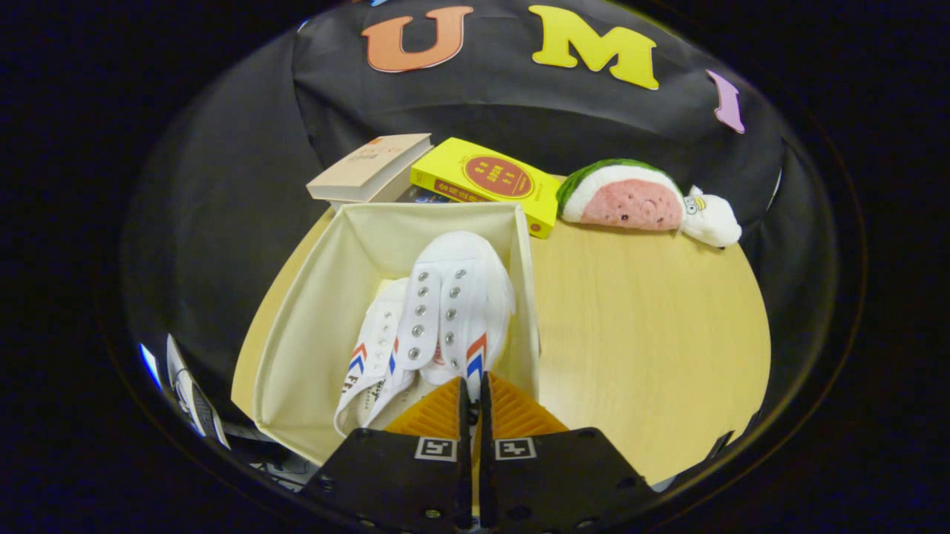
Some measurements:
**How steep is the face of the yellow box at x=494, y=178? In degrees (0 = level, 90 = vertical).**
17°

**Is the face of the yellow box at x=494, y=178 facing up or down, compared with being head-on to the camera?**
up

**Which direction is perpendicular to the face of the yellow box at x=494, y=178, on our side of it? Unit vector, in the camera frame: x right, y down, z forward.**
[0.25, -0.46, -0.85]

